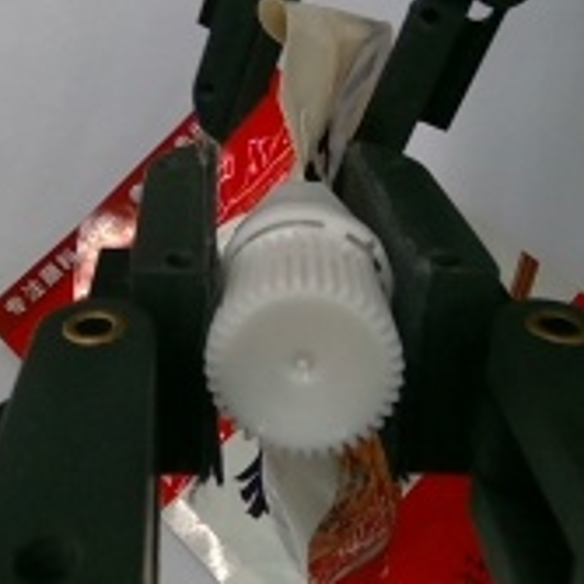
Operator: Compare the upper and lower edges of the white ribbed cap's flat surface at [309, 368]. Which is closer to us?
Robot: the upper edge
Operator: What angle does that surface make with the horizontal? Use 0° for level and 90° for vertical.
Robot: 39 deg
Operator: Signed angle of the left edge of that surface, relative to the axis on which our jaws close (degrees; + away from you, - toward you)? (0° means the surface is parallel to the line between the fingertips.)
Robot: 3
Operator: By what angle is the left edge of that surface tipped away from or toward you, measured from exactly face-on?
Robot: 5 deg toward me
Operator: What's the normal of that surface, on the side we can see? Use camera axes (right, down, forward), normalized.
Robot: [0.06, 0.33, -0.94]
